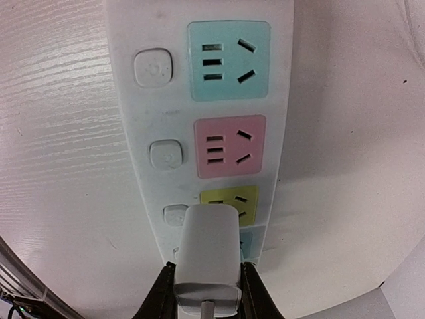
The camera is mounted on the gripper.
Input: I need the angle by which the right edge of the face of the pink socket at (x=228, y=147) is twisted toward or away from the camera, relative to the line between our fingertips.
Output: 6° away from the camera
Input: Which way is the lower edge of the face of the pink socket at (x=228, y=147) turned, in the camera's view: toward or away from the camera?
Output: Away from the camera
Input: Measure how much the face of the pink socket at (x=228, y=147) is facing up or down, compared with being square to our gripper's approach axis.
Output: 7° down
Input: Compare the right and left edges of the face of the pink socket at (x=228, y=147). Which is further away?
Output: The right edge
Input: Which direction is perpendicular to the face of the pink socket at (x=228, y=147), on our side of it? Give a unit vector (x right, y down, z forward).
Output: x=0.14, y=0.54, z=-0.83
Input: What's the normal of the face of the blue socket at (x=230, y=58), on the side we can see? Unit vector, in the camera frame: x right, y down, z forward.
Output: x=0.14, y=0.54, z=-0.83
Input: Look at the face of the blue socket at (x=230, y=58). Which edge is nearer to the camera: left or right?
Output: The left edge
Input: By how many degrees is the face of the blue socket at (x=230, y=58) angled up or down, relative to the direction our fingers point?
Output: 7° down
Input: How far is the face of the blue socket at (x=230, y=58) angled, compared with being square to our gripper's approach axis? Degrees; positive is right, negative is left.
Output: 6
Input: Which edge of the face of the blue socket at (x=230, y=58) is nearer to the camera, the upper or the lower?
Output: The upper edge
